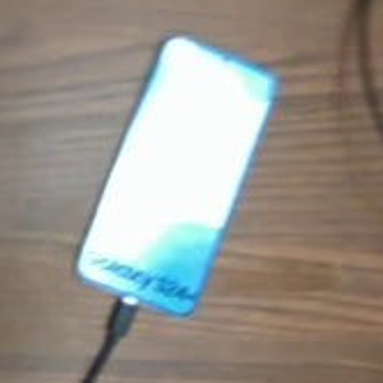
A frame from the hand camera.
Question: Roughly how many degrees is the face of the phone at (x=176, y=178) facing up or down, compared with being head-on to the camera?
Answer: Up by 2 deg.

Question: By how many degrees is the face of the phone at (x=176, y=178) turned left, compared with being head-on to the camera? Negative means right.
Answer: -14

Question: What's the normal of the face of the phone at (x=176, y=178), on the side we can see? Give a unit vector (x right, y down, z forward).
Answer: (0.27, -0.03, -0.96)

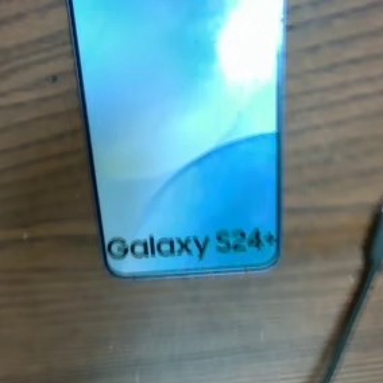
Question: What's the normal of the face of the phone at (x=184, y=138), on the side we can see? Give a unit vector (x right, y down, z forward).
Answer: (0.02, 0.24, -0.97)

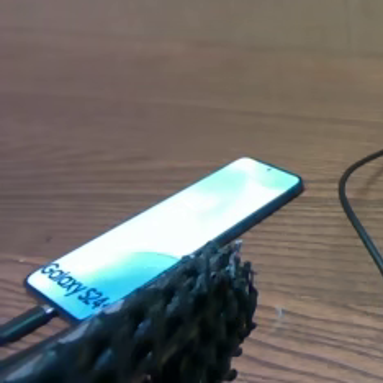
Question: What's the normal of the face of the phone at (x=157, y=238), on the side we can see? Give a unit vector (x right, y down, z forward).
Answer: (-0.27, -0.81, -0.51)

